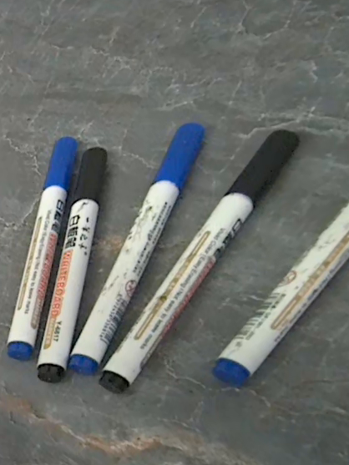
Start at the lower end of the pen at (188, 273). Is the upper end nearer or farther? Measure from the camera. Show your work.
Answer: Ends: upper (287, 130); lower (107, 389)
Axis, lower to upper (right, down, forward): x=0.43, y=-0.76, z=0.49
Result: farther
